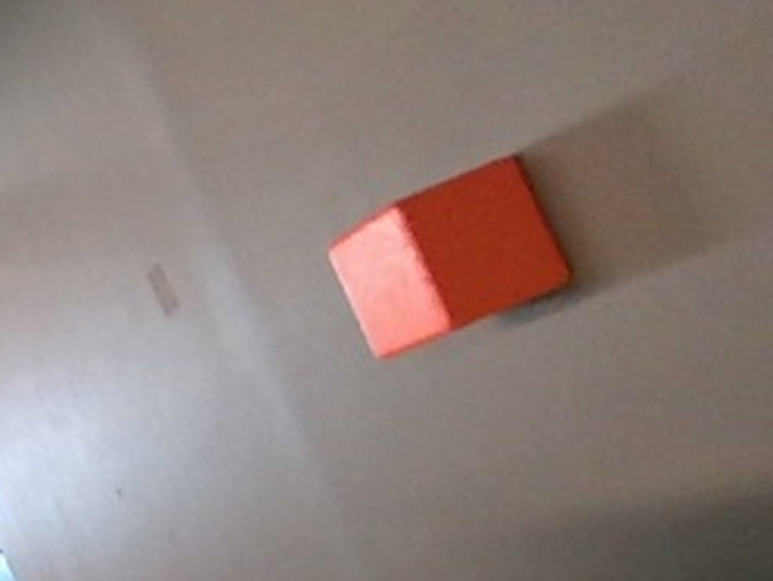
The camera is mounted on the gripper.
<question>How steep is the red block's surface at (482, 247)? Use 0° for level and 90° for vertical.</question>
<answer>87 degrees.</answer>
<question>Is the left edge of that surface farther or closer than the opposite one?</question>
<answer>Closer.</answer>
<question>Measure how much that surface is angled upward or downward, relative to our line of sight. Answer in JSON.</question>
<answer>{"direction": "up", "degrees": 15}</answer>
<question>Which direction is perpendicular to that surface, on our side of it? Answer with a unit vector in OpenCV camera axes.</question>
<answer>[0.43, -0.20, -0.88]</answer>
